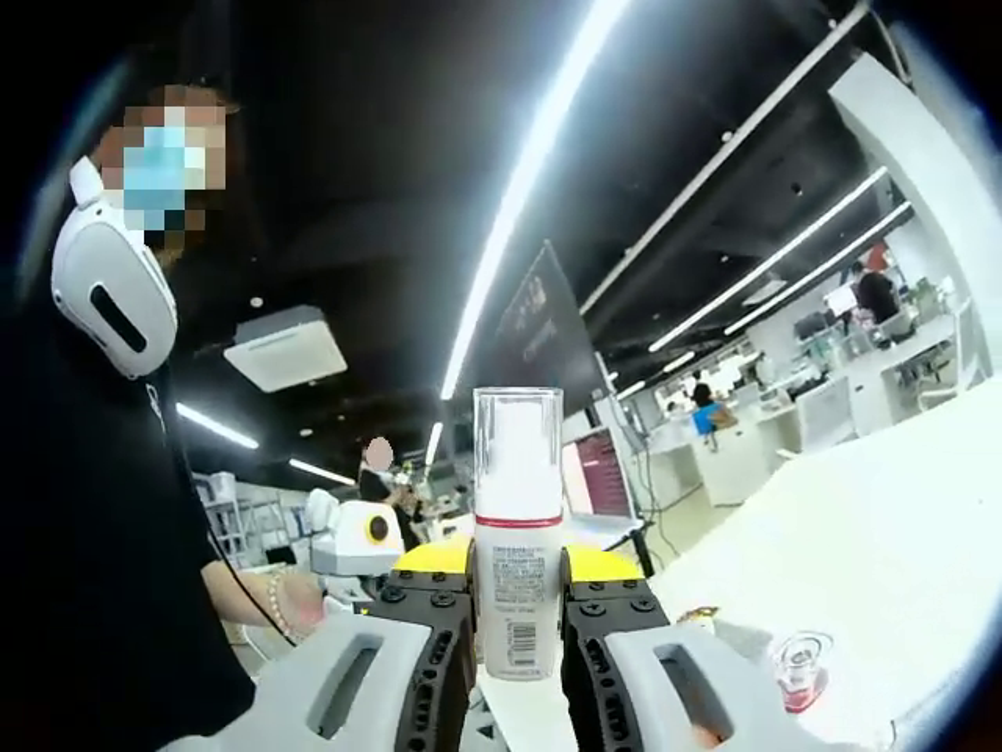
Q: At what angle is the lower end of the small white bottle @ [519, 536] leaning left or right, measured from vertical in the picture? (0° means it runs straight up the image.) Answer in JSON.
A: {"direction": "right", "degrees": 1}
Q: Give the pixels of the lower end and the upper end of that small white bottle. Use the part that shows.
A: [523, 680] and [516, 389]
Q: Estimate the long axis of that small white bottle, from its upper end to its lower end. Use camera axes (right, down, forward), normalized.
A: [0.01, 0.99, -0.14]
